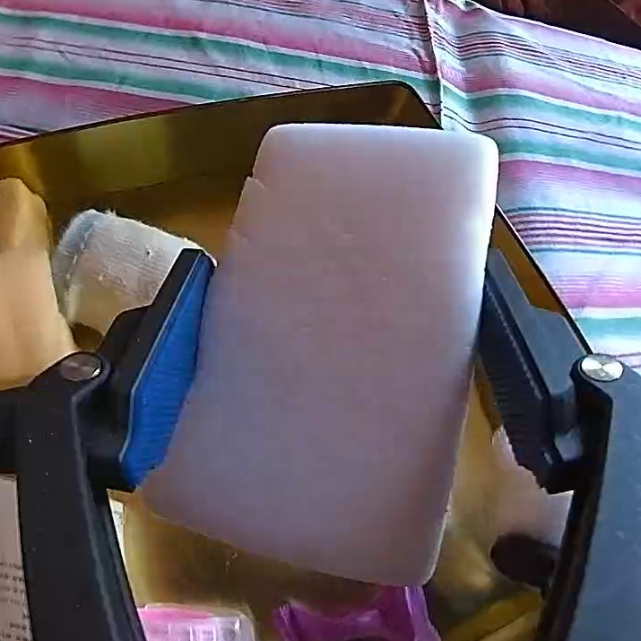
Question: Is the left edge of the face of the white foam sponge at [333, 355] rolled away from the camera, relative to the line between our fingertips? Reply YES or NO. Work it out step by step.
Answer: Normal (right, down, forward): x=-0.19, y=-0.24, z=-0.95
Line between the fingertips: x=1.00, y=0.01, z=-0.02
Result: YES

